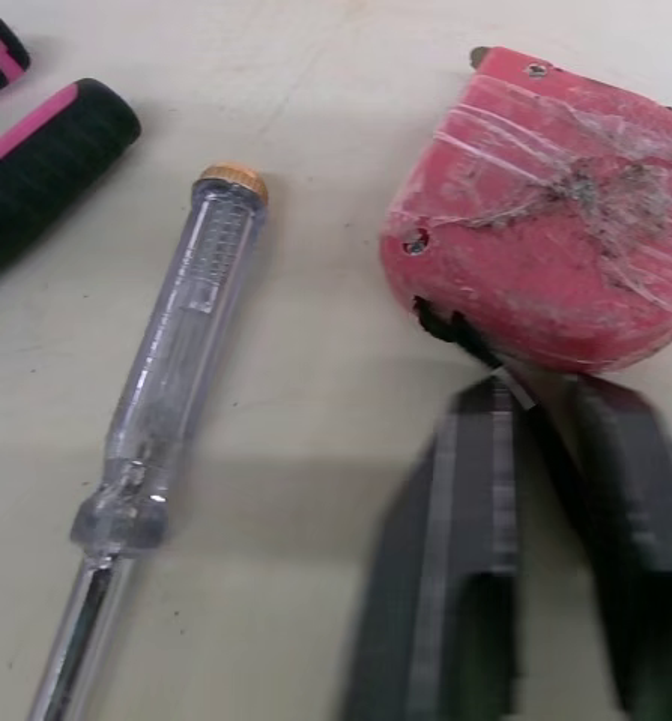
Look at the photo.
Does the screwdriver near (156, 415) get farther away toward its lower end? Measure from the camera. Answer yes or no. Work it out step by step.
Ends: lower (47, 720); upper (244, 167)
Axis, upper to lower (right, down, forward): [-0.22, 0.92, -0.34]
Result: no

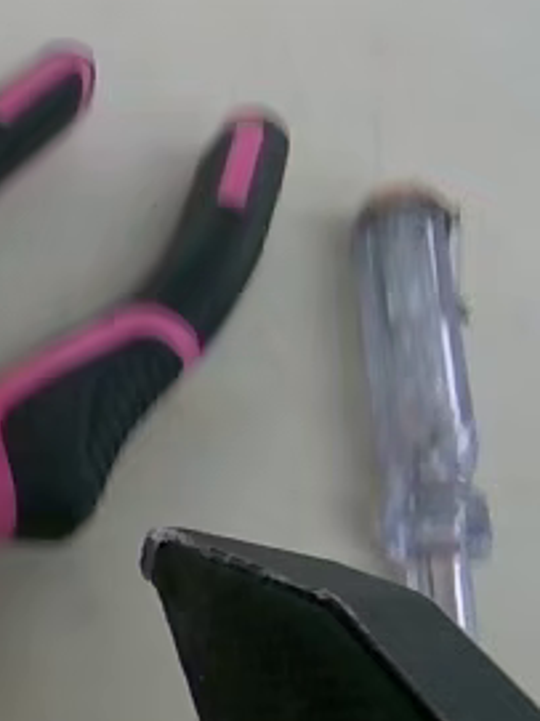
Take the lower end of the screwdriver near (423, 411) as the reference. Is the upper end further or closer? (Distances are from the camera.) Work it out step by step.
Ends: upper (405, 186); lower (441, 634)
Axis, lower to upper (right, down, forward): [-0.01, -0.71, 0.70]
Result: further

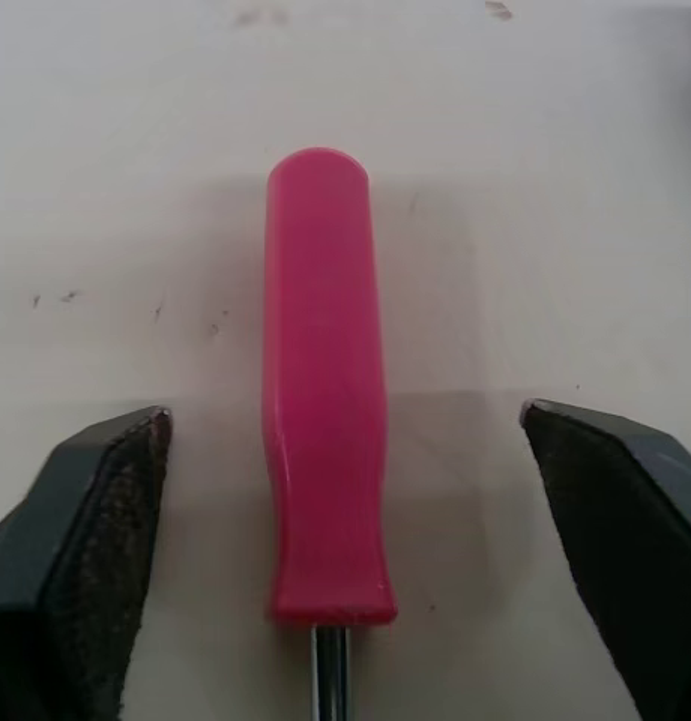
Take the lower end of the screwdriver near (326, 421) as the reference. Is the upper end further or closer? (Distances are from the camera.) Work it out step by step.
Ends: upper (314, 149); lower (339, 720)
Axis, lower to upper (right, down, forward): [-0.05, -0.91, 0.40]
Result: further

